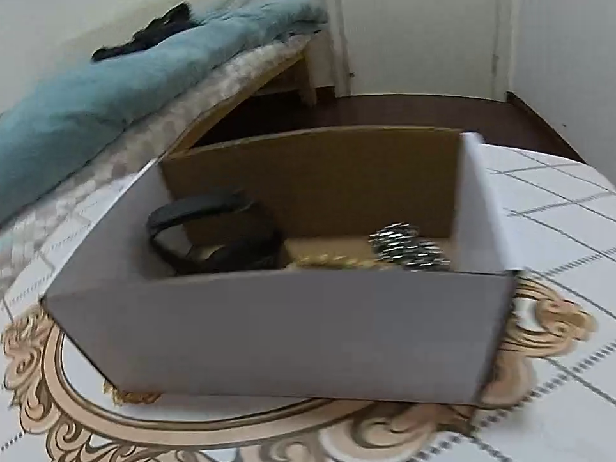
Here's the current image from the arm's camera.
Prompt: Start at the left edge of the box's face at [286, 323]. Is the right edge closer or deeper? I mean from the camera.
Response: Closer.

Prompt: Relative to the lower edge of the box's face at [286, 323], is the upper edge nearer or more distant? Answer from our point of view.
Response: Nearer.

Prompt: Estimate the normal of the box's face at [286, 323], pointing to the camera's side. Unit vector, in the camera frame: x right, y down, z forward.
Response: (-0.17, 0.57, -0.81)

